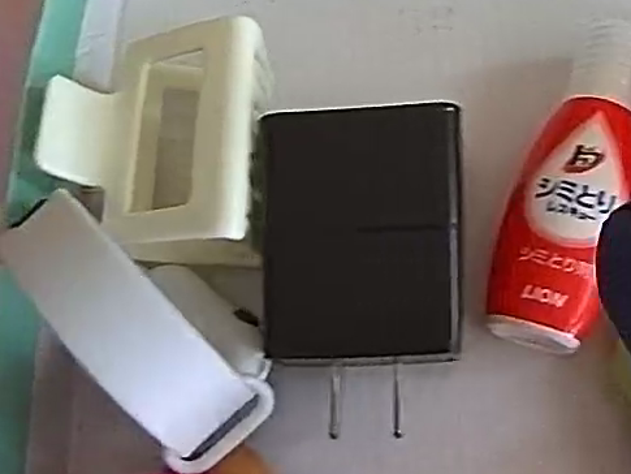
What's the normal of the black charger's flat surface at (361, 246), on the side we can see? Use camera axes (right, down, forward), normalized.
x=-0.14, y=-0.16, z=-0.98
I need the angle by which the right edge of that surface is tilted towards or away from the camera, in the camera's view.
5 degrees towards
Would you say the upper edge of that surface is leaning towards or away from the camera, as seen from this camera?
away
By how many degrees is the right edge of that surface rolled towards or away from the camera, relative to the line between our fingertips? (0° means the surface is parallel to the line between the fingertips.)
12 degrees towards
